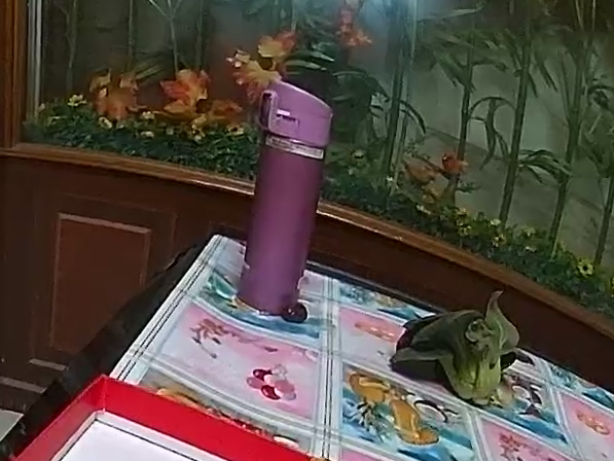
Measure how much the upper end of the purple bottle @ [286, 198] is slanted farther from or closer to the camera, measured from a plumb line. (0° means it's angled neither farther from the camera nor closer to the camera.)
Closer by 1°
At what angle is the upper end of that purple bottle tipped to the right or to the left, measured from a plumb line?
Left by 4°
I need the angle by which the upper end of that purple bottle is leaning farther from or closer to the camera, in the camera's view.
Closer by 10°
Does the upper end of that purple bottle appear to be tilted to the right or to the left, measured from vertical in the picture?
Right
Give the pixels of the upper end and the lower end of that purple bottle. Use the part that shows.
[301, 86] and [264, 311]
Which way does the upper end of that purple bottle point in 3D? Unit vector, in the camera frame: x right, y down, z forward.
x=0.24, y=-0.95, z=-0.21
